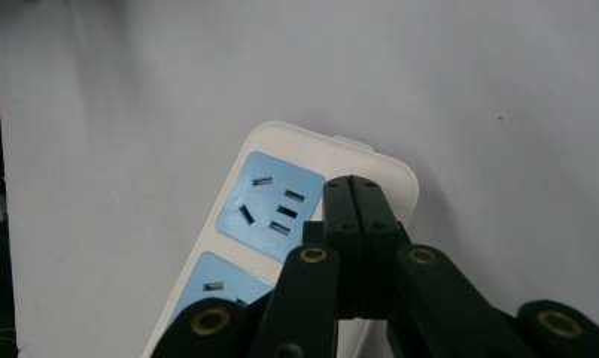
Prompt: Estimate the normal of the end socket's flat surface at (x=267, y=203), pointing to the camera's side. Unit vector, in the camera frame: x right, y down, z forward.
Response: (-0.29, -0.27, -0.92)

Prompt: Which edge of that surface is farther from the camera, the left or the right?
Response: left

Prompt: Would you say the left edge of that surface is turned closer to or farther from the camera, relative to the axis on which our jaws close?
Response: farther

